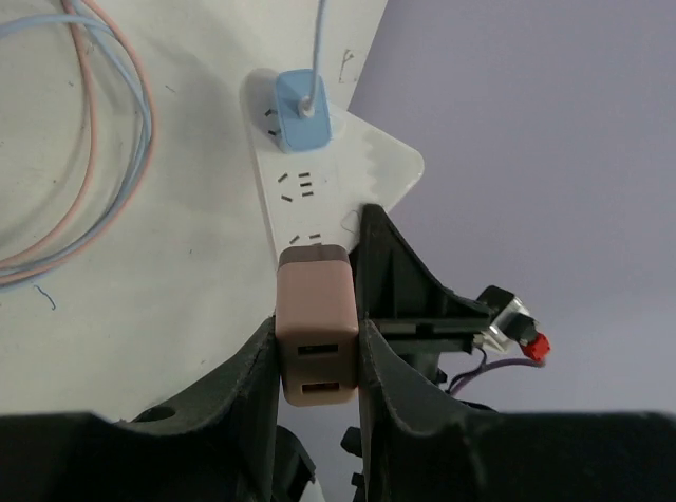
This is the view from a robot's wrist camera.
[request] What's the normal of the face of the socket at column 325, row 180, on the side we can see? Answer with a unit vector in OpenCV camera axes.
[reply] [0.27, 0.20, -0.94]
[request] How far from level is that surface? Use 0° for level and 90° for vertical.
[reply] 60°.
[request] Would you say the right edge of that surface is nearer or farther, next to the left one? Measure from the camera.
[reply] Farther.
